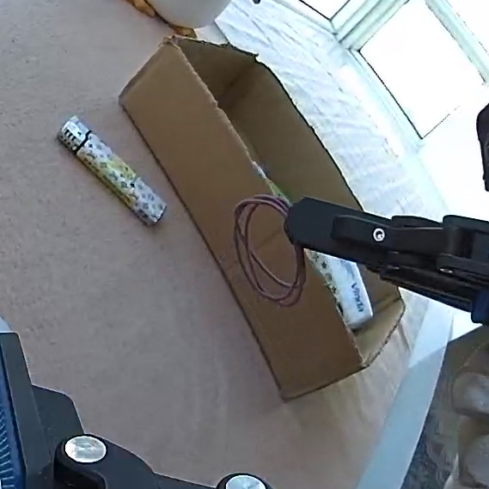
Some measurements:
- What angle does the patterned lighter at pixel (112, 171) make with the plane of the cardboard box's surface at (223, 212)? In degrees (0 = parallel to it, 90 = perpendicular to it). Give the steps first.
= Ends: left (63, 125); right (160, 219)
Axis, right to left (right, down, forward): [-0.66, -0.69, -0.31]
Other normal: [-0.48, 0.22, -0.85]
Result: 25°.
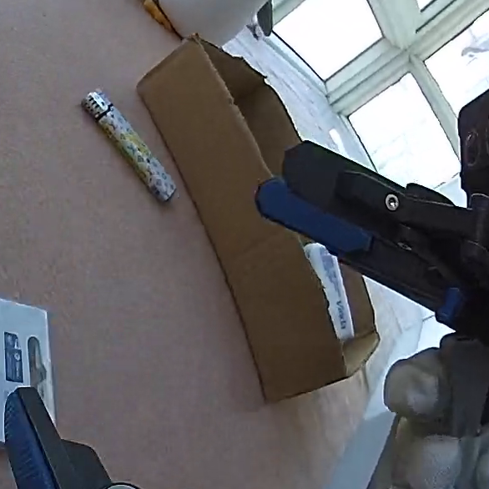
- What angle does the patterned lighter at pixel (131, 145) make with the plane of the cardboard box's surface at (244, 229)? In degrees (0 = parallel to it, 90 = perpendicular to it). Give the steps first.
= Ends: upper (88, 93); lower (171, 198)
Axis, lower to upper (right, down, forward): [-0.54, -0.79, -0.29]
Other normal: [-0.43, 0.07, -0.90]
Result: 26°.
